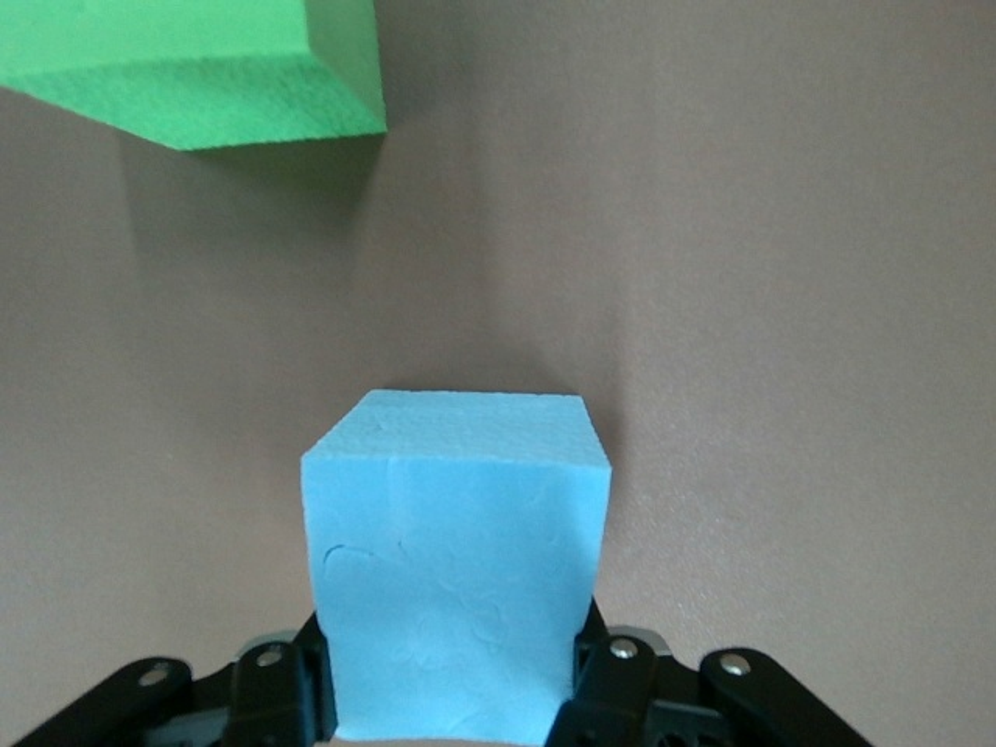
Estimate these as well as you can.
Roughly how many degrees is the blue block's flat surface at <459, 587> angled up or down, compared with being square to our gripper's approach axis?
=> 6° down
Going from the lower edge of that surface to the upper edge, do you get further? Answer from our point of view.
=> no
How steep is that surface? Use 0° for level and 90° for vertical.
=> 4°
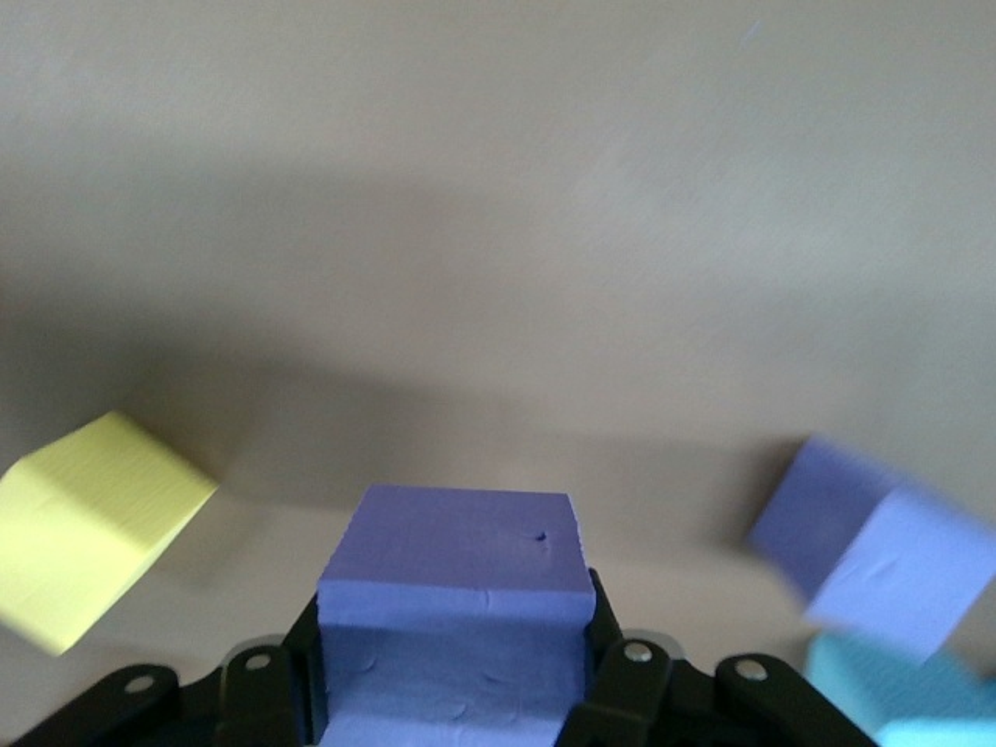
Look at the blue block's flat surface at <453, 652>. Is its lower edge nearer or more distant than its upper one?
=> more distant
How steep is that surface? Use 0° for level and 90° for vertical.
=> 10°
